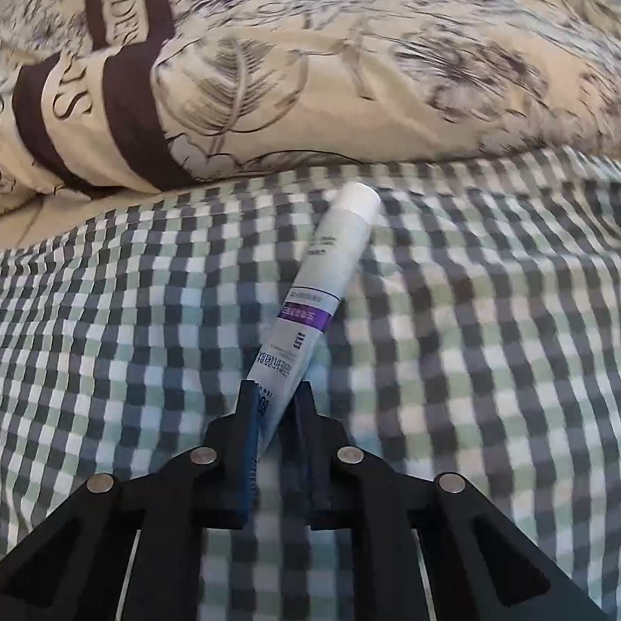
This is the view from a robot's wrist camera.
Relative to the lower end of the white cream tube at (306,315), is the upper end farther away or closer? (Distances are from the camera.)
farther away
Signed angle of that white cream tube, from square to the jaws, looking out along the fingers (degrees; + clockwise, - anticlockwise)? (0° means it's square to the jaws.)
26
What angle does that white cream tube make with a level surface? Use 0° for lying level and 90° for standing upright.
14°
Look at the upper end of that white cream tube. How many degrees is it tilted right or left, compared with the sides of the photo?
right by 23°
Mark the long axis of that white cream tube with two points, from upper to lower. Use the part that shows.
(360,183) and (247,446)
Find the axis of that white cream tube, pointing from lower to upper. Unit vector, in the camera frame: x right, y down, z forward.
(0.38, -0.90, 0.23)
